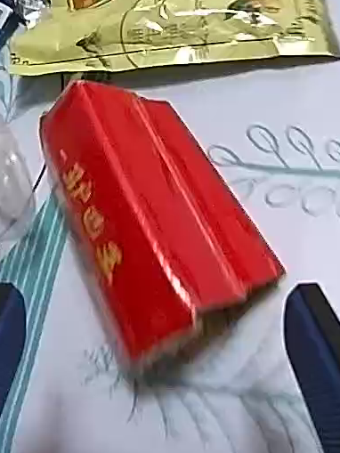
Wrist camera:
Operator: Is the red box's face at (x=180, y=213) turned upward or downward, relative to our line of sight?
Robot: Up
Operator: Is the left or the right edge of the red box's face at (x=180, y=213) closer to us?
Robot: Left
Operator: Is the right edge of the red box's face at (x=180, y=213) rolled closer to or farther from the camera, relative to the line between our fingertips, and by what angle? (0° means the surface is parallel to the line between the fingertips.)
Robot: 32 degrees farther
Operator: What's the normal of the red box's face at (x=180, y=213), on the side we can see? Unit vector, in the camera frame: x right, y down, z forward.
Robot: [0.56, -0.51, -0.66]
